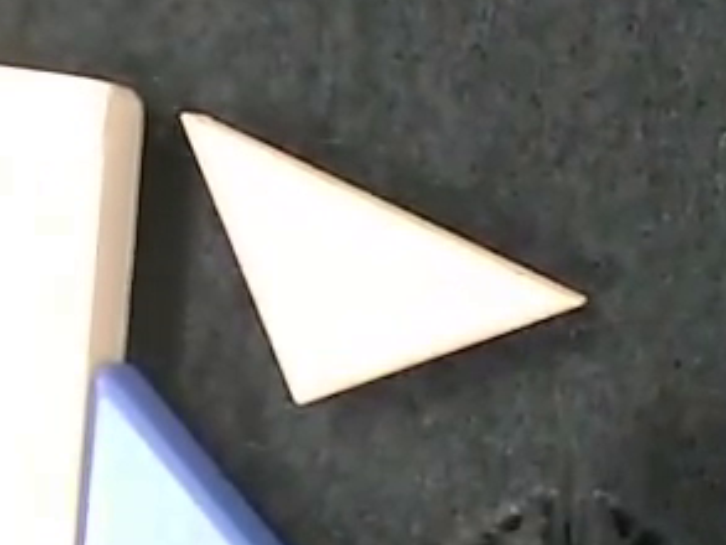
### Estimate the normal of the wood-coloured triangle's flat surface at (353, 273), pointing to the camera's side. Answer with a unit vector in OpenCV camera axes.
[-0.24, 0.00, -0.97]

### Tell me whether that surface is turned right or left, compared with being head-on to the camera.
left

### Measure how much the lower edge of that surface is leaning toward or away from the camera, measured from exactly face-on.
0 degrees

